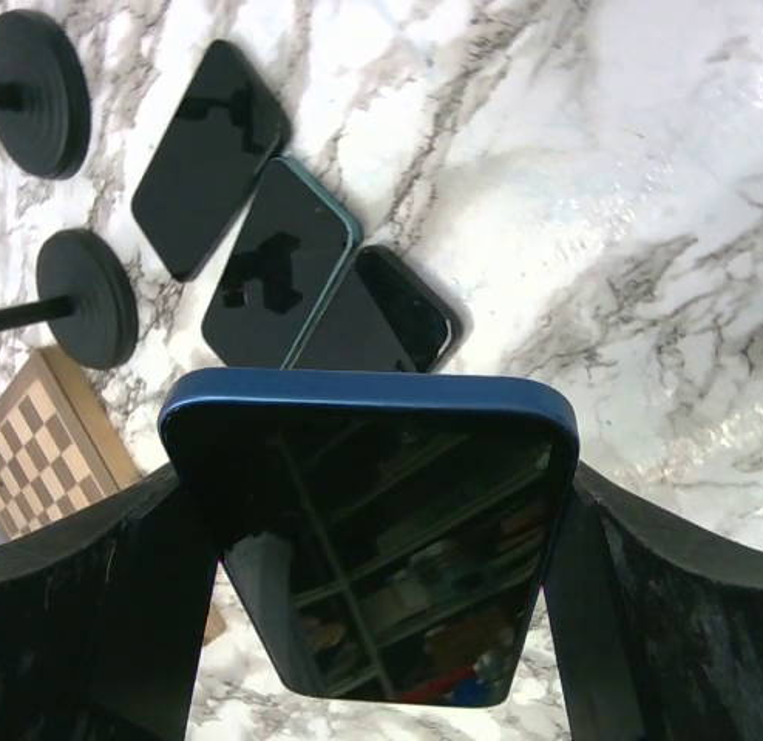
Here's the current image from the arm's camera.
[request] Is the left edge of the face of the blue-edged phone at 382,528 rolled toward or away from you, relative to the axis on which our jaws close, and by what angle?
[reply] away by 3 degrees
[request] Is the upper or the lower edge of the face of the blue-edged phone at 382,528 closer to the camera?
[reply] upper
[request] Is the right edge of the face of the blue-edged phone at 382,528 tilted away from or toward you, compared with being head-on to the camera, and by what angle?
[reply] toward by 6 degrees
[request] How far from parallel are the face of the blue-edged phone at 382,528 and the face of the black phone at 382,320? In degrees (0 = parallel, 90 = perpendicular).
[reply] 35 degrees
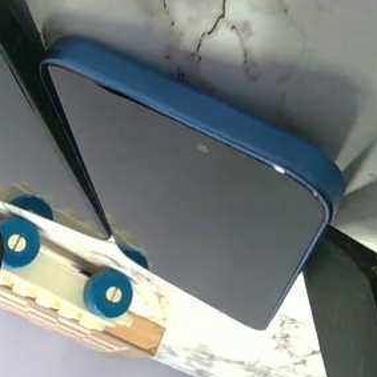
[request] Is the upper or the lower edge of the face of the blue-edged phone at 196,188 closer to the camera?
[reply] upper
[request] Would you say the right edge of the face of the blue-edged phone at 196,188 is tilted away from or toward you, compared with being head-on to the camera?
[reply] toward
